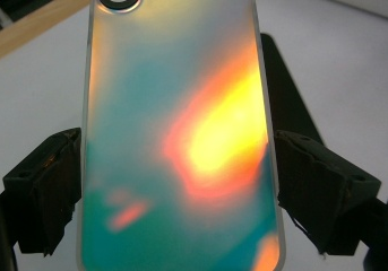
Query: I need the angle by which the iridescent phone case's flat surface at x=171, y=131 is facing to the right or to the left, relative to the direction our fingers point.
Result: 2 degrees right
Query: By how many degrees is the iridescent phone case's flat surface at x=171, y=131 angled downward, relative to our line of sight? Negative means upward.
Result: -13
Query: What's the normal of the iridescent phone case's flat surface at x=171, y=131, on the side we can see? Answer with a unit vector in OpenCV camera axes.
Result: (0.18, -0.21, -0.96)
